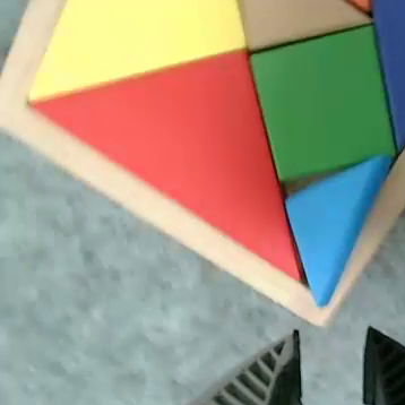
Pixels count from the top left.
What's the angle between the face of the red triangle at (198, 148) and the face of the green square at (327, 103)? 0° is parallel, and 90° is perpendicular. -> 2°.
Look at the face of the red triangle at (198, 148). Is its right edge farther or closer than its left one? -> Closer.
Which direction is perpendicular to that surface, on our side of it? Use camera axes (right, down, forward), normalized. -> [-0.37, 0.15, -0.92]
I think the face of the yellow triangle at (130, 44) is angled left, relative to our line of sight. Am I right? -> Yep.
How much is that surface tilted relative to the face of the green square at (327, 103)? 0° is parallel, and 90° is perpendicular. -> 3°.
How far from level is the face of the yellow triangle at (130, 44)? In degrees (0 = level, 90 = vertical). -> 1°.
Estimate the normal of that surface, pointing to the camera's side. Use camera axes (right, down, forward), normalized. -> [-0.38, 0.13, -0.91]
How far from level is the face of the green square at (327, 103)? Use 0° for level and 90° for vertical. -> 3°.
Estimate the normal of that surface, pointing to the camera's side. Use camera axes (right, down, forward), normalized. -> [-0.34, 0.13, -0.93]
